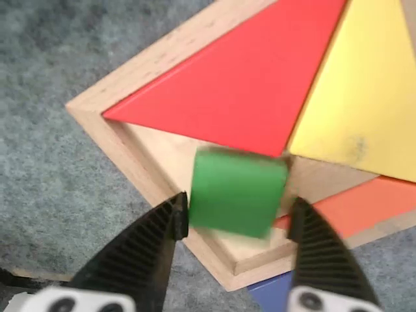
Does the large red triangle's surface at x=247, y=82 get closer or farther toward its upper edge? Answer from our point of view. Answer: closer
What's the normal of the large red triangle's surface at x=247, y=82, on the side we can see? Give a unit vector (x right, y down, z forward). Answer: x=-0.02, y=0.44, z=-0.90
